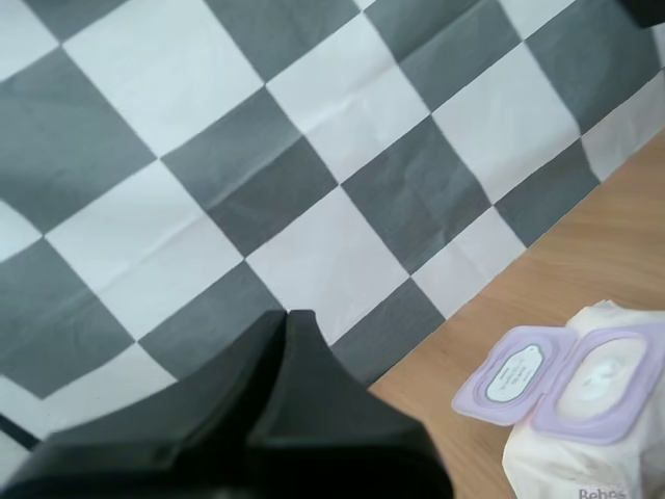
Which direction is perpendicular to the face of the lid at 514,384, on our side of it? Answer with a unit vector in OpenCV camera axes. x=-0.53, y=-0.83, z=-0.17
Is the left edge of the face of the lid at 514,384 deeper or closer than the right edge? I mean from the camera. Deeper.
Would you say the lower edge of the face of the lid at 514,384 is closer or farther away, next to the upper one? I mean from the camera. Closer.
